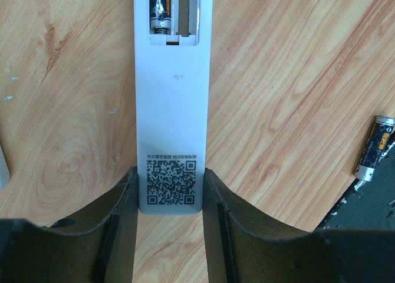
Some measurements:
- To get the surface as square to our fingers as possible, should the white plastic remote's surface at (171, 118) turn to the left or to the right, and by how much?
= Turn it left by 4 degrees
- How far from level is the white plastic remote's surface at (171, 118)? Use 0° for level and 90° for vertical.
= 3 degrees
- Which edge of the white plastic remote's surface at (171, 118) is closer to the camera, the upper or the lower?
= Upper
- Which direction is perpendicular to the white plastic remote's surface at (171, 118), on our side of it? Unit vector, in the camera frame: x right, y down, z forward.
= (0.15, 0.23, -0.96)
